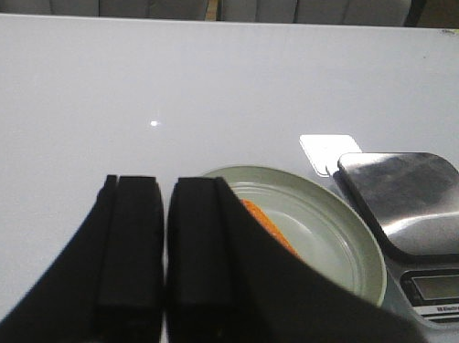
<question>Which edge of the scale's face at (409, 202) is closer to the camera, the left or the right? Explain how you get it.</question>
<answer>Normal (right, down, forward): x=0.18, y=-0.72, z=-0.67
Result: the left edge</answer>
